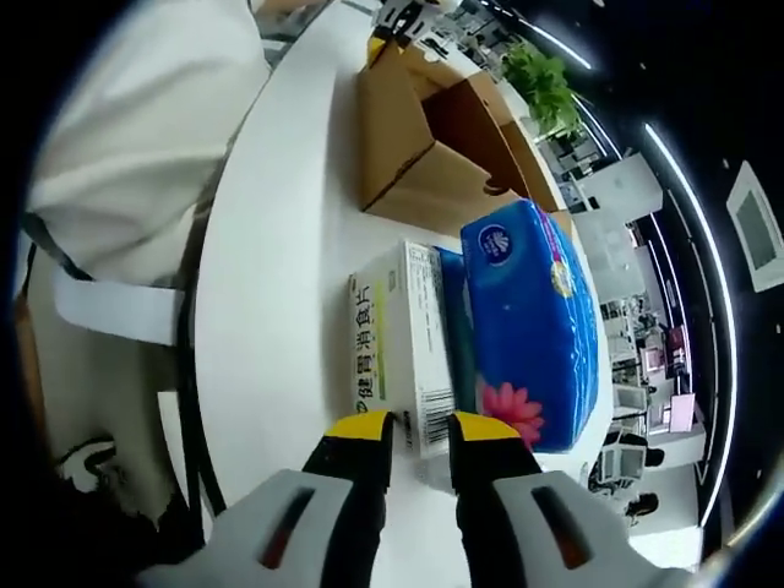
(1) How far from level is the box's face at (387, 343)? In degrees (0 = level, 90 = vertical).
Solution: 86°
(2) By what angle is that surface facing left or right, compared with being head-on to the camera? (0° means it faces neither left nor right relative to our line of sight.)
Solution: 52° left
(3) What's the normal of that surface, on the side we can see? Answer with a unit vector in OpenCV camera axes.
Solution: x=-0.78, y=-0.16, z=-0.61
